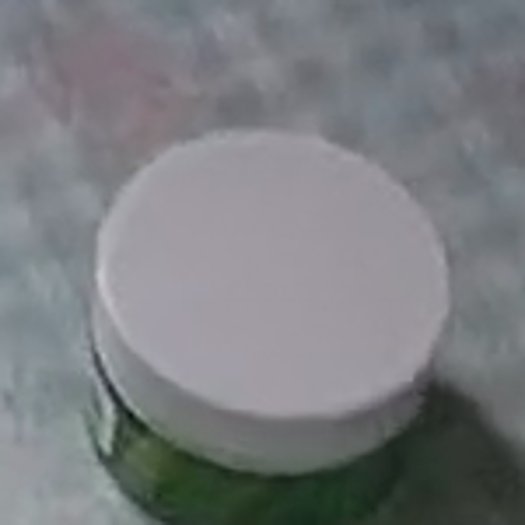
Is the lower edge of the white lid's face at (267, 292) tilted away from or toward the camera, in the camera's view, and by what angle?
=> toward by 35°
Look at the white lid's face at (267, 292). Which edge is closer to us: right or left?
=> left
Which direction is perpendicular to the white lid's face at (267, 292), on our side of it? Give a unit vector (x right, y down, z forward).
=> (0.12, -0.59, -0.80)
